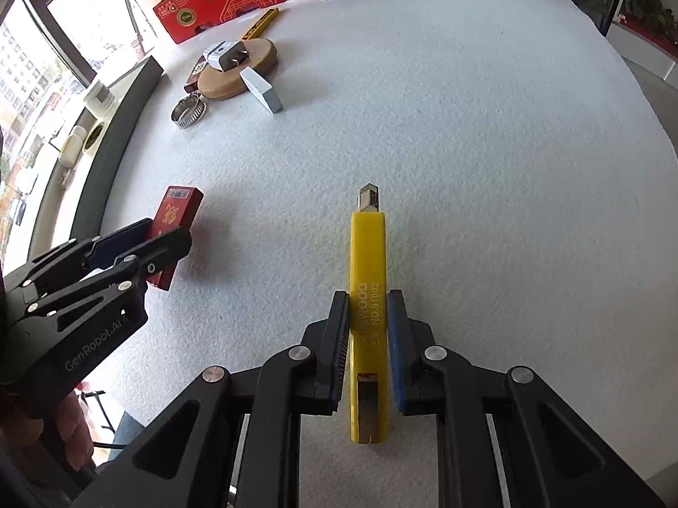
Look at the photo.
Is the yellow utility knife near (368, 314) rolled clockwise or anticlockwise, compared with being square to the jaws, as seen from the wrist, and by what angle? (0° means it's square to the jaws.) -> anticlockwise by 1°
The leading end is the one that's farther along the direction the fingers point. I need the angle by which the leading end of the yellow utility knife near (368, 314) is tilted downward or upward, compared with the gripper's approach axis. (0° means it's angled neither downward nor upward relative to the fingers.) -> up by 57°
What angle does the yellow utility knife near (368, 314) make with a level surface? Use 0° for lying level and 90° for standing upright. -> 3°
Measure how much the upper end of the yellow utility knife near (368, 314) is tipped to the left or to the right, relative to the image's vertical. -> 0°
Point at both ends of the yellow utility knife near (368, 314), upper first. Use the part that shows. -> (367, 183) and (369, 443)
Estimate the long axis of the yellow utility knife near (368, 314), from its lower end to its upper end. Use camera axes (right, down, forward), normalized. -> [0.02, -0.98, 0.22]
